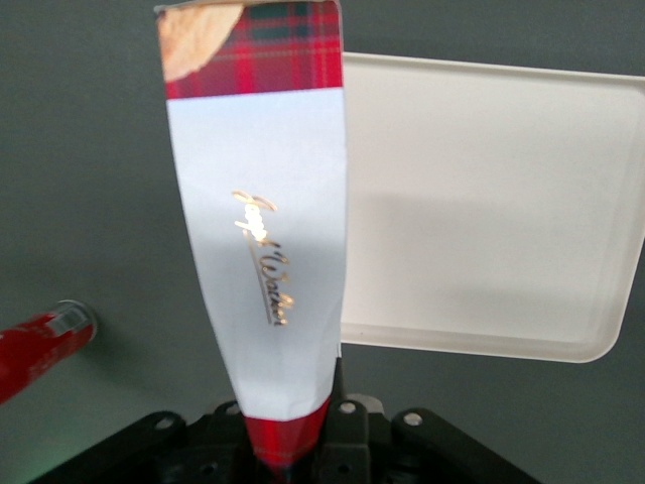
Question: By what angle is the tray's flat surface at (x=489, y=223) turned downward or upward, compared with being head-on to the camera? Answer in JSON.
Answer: {"direction": "down", "degrees": 10}

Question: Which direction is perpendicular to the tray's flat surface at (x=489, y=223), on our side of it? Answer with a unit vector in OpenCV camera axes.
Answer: [-0.05, 0.21, -0.98]

